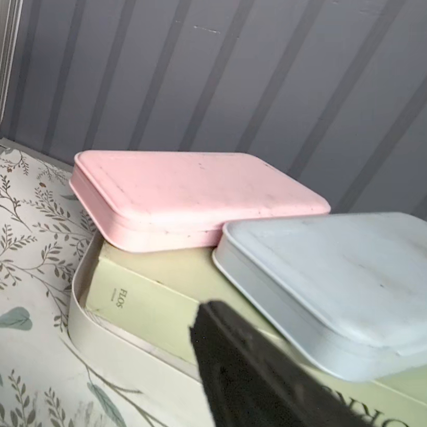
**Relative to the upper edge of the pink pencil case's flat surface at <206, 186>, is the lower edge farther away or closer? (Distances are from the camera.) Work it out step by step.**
Normal (right, down, forward): x=0.38, y=-0.81, z=-0.45
Result: Closer

